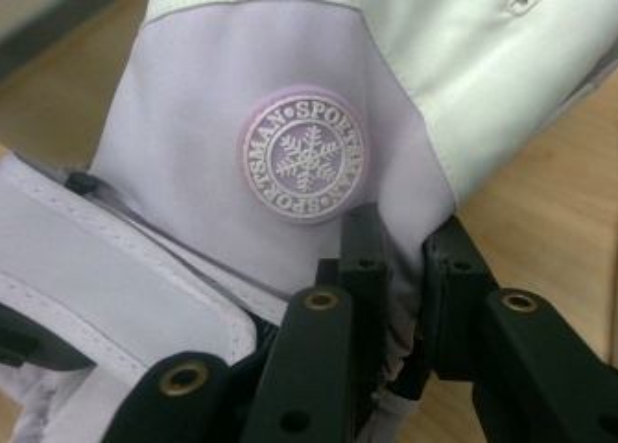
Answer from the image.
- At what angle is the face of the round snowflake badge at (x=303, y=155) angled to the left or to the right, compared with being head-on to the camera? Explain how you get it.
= Normal (right, down, forward): (0.05, 0.28, -0.96)
Result: right by 2 degrees
